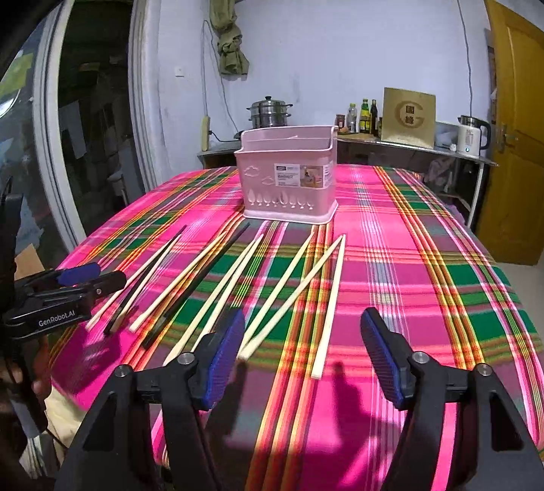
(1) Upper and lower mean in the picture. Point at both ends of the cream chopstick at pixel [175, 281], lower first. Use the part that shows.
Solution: [131, 332] and [224, 233]
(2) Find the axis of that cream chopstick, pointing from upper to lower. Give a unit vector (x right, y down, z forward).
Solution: [-0.39, 0.53, -0.75]
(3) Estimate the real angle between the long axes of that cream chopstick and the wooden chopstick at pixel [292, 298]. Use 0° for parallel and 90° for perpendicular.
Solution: 13 deg
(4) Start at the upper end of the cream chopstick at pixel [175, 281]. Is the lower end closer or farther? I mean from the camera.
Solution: closer
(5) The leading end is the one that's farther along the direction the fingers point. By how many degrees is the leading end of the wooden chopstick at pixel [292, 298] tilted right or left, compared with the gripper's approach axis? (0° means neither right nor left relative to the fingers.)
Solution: right by 32 deg
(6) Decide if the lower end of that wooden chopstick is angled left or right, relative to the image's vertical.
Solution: left
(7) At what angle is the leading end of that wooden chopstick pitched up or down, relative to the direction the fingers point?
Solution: up by 22 deg
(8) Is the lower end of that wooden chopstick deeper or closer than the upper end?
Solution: closer
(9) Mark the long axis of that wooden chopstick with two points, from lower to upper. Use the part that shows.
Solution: [241, 359] and [342, 234]
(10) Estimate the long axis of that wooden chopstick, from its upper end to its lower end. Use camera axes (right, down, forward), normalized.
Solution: [-0.58, 0.50, -0.64]
